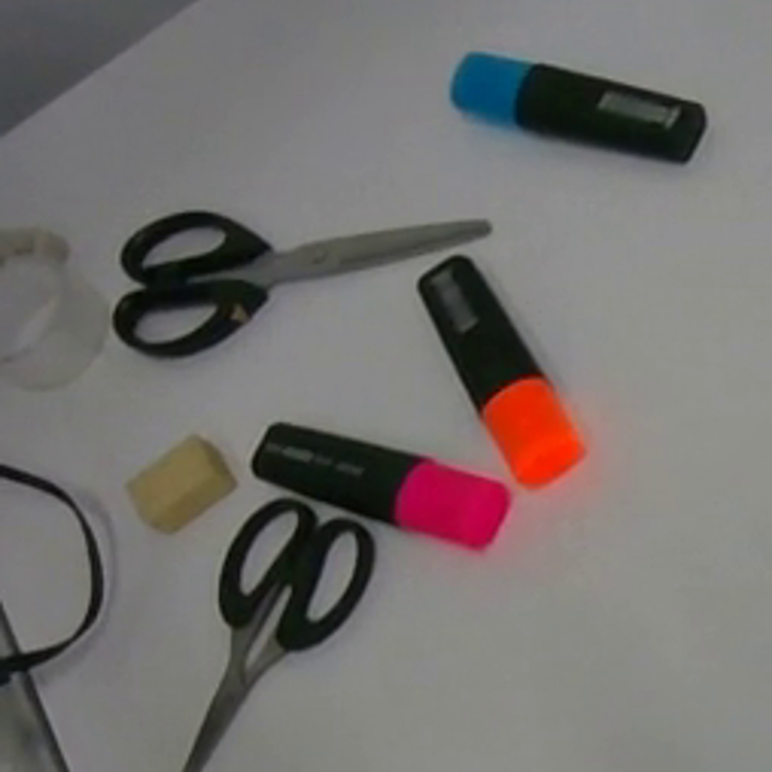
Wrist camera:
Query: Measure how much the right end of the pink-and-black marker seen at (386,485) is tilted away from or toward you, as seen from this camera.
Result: 43° toward.
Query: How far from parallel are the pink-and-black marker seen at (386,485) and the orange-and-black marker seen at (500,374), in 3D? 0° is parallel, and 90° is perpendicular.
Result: 37°.
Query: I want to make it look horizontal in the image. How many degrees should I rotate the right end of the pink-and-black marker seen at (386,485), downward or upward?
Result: Turn it 17° up.
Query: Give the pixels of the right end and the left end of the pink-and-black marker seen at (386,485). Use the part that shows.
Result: (505,522) and (256,446)
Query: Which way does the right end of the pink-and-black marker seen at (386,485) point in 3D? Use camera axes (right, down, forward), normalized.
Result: x=0.71, y=0.17, z=-0.68
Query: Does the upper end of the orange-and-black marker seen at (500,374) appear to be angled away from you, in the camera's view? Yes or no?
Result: Yes.
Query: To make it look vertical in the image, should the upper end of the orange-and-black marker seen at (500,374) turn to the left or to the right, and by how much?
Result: Turn it 30° right.
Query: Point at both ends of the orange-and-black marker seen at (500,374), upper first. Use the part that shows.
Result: (437,264) and (558,476)
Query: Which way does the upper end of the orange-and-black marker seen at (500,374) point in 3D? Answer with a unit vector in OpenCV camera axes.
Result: x=-0.29, y=-0.65, z=0.71
